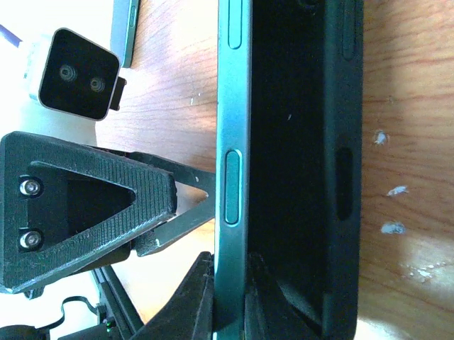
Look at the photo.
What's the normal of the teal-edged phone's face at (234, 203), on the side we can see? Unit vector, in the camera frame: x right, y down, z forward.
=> x=-0.18, y=0.02, z=-0.98
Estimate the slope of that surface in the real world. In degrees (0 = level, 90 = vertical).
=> 45°
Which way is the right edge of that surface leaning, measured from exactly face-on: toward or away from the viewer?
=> toward
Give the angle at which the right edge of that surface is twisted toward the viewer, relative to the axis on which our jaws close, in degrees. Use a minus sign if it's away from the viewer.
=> 9
